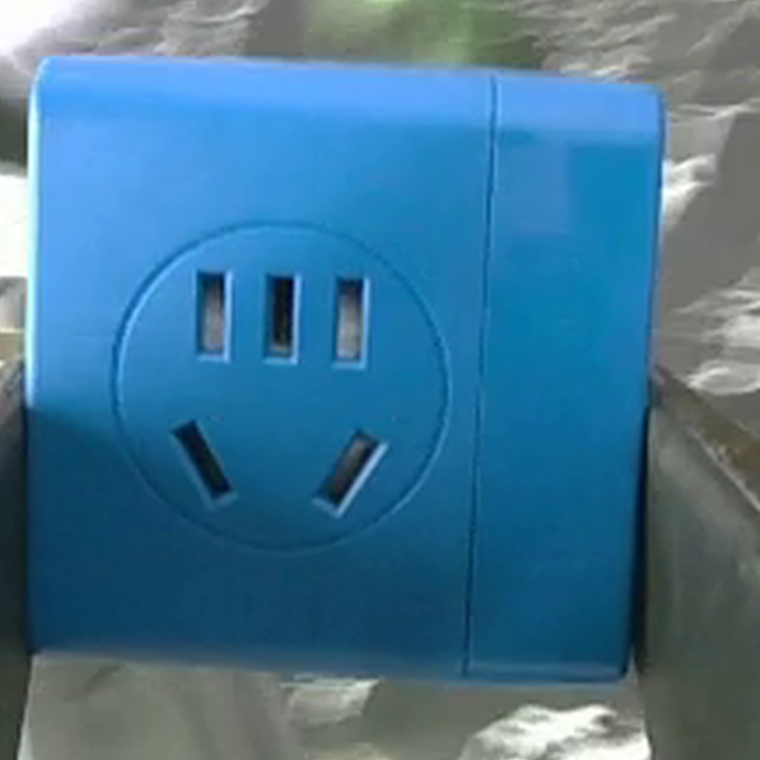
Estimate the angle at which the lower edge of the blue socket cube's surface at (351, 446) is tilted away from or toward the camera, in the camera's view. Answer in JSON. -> {"direction": "away", "degrees": 12}
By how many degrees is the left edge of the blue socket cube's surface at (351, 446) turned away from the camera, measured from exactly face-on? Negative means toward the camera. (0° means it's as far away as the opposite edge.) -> 2
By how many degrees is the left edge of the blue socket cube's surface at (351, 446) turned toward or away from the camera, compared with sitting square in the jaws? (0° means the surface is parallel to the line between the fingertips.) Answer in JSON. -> {"direction": "away", "degrees": 2}
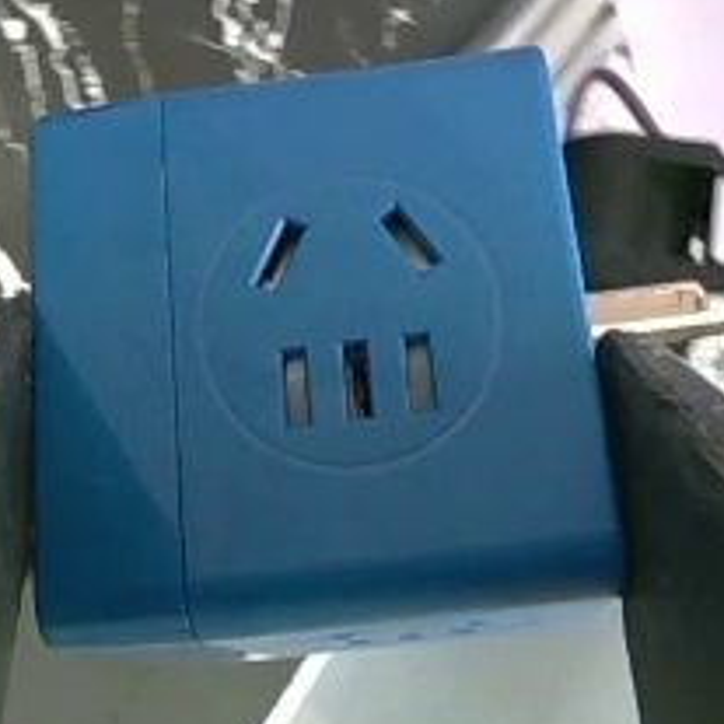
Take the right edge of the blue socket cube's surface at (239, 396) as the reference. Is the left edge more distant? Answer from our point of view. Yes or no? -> Yes.
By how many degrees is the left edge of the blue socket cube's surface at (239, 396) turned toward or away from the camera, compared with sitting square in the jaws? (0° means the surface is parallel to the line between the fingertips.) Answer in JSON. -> {"direction": "away", "degrees": 7}
